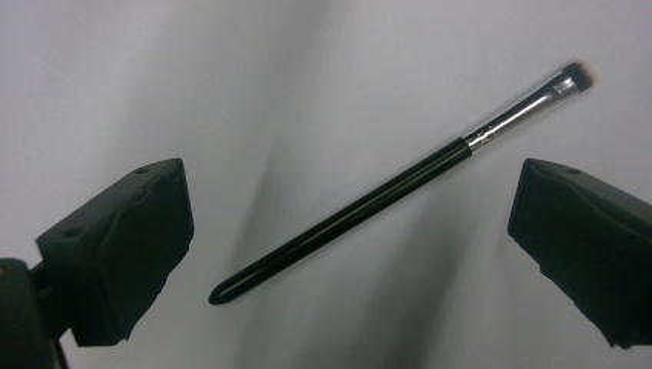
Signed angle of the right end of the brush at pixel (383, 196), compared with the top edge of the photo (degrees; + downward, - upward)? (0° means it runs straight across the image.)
-31
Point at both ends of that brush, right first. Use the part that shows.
(586, 71) and (209, 302)
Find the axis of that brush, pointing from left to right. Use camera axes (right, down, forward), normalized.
x=0.85, y=-0.53, z=-0.05
